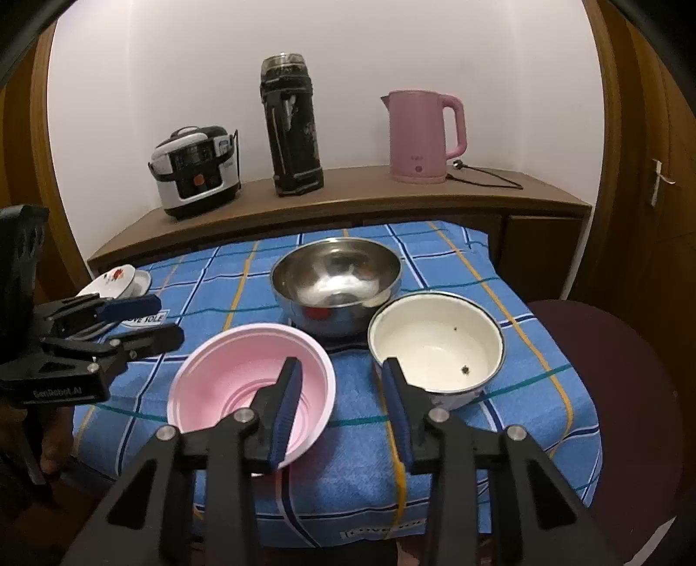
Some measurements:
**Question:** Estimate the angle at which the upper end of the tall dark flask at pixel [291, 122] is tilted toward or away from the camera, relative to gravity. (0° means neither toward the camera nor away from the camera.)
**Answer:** away from the camera by 1 degree

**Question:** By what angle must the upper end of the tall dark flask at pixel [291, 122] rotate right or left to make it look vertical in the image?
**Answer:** turn it right by 8 degrees

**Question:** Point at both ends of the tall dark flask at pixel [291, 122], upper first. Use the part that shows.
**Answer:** [281, 53] and [302, 194]

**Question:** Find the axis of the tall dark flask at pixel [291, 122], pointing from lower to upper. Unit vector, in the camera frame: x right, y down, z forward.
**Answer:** (-0.09, -0.83, -0.55)

